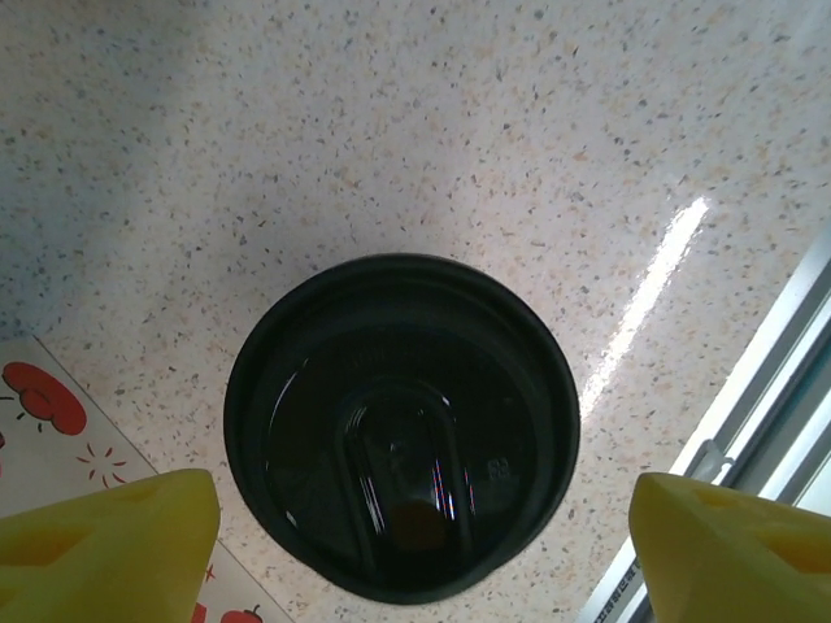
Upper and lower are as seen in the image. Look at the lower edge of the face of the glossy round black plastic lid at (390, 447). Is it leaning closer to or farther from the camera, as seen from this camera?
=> Farther
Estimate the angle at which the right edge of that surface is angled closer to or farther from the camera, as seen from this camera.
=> Closer by 4°
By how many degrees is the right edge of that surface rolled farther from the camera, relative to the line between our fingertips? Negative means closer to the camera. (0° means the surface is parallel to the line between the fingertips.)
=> 0
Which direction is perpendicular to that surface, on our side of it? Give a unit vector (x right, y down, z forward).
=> (-0.02, 0.14, -0.99)
